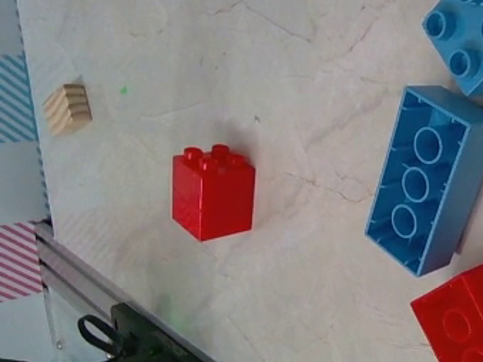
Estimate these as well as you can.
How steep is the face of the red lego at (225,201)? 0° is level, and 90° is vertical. 89°.
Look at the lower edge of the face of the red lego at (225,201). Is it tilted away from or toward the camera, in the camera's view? Away from the camera.
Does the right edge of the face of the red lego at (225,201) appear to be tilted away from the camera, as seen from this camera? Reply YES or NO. YES
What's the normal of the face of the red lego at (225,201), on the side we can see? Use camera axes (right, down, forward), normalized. (0.53, 0.35, -0.77)
